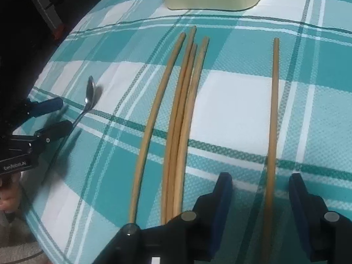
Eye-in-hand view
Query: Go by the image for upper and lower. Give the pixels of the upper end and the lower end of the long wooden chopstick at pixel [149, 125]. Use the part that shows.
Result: [184, 32] and [132, 223]
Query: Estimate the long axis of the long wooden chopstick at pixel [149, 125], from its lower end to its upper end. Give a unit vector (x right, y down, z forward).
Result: x=0.21, y=-0.91, z=0.36
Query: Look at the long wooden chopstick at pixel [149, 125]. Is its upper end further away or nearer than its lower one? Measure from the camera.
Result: further away
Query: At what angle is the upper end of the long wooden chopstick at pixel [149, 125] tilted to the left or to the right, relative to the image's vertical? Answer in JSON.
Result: {"direction": "right", "degrees": 15}
